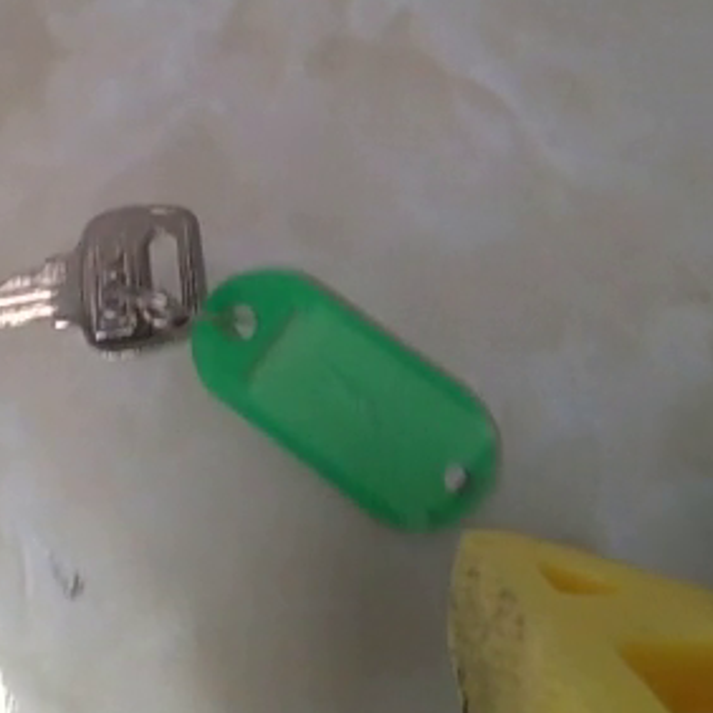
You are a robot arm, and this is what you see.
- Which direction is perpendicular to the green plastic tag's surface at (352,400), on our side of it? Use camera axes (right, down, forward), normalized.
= [-0.06, -0.19, -0.98]
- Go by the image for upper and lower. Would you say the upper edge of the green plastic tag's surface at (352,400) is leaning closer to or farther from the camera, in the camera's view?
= Farther.
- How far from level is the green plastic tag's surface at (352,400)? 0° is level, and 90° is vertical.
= 2°.
